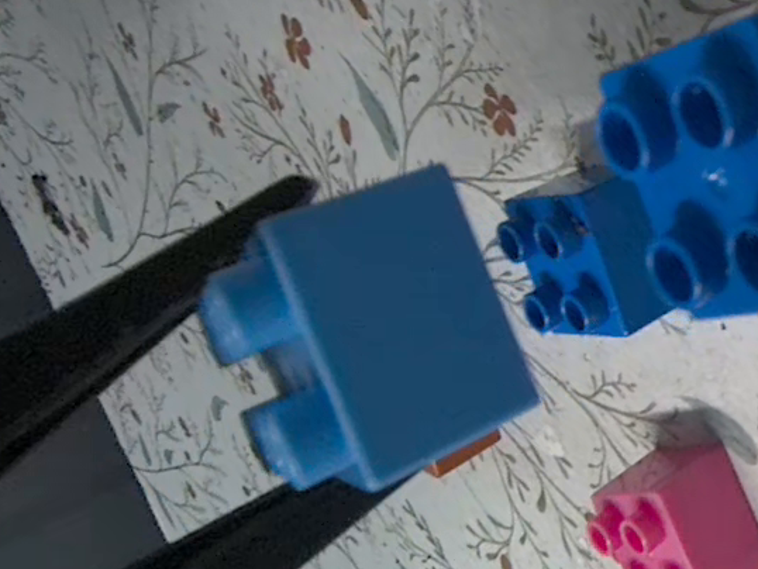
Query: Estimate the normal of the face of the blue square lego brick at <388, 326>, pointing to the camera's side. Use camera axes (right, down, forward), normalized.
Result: [0.07, -0.05, -1.00]
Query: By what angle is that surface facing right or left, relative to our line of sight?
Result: 5° right
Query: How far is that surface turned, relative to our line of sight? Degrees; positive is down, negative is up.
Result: -1
